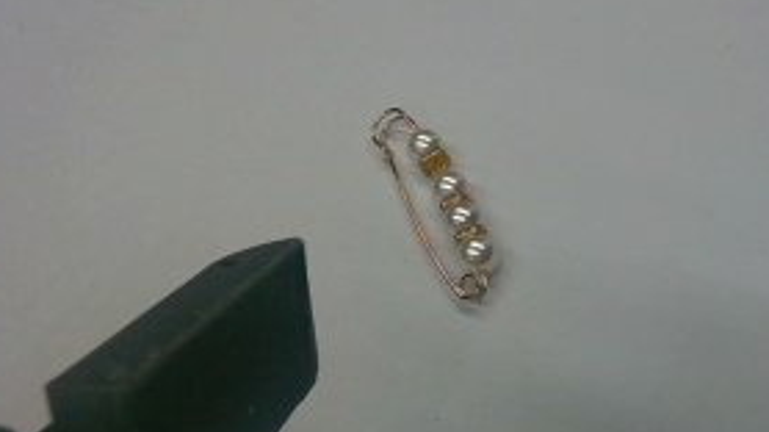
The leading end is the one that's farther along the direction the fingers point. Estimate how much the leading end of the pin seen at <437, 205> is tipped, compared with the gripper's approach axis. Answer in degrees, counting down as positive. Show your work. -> Ends: upper <391, 109>; lower <482, 297>
Axis, lower to upper (right, down, forward): x=-0.28, y=-0.71, z=0.64
Fingers: x=0.24, y=-0.30, z=0.92
Result: -35
